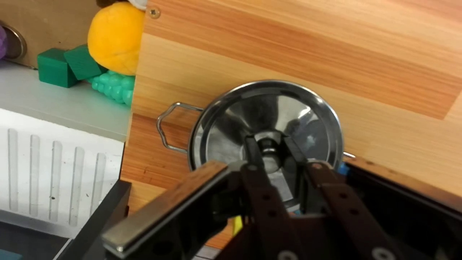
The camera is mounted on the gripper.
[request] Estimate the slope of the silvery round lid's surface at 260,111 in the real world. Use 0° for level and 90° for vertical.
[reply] 4 deg.
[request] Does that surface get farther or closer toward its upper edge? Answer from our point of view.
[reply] Closer.
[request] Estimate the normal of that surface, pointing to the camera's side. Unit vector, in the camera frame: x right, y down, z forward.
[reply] (-0.03, 0.30, -0.95)
